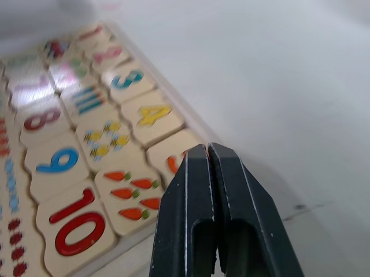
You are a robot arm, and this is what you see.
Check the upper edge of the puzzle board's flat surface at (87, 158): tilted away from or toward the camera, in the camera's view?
Away
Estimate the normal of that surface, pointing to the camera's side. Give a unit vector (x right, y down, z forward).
[-0.06, -0.58, -0.81]
